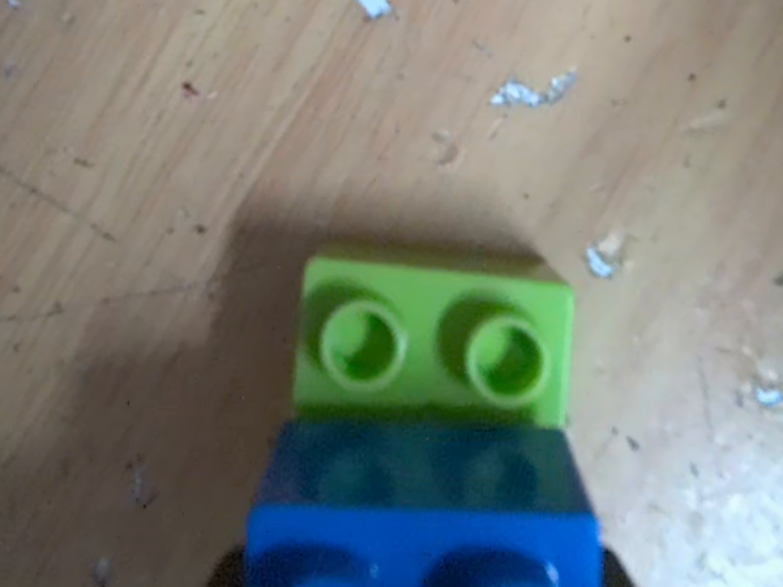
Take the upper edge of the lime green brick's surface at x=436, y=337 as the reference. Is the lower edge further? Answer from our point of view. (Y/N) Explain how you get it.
Normal (right, down, forward): [-0.01, 0.11, -0.99]
Result: Y
